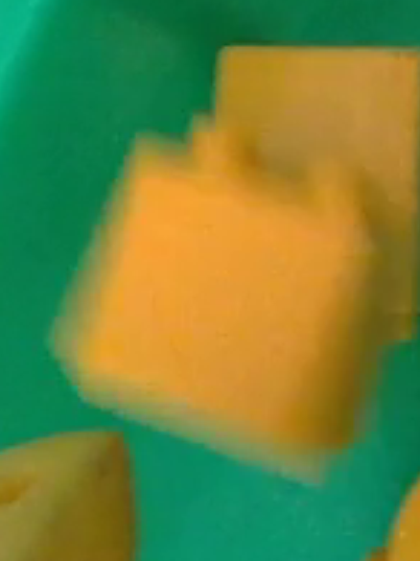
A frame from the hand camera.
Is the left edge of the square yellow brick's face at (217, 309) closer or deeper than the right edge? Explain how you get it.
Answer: Normal (right, down, forward): x=-0.28, y=0.03, z=-0.96
Result: Deeper
